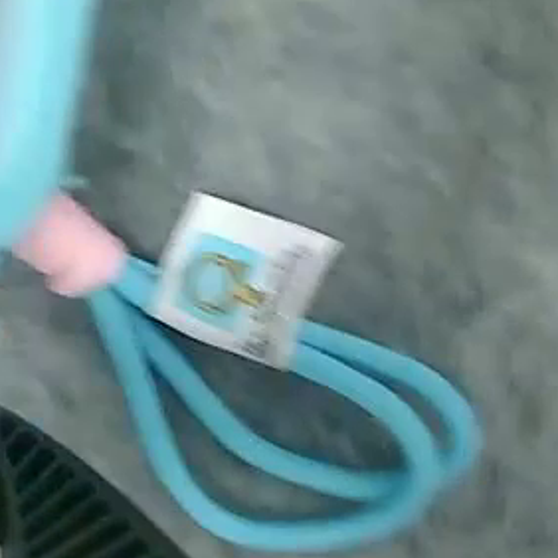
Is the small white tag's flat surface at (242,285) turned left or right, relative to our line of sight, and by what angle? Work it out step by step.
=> Normal (right, down, forward): (0.39, 0.06, -0.92)
Result: right by 21 deg
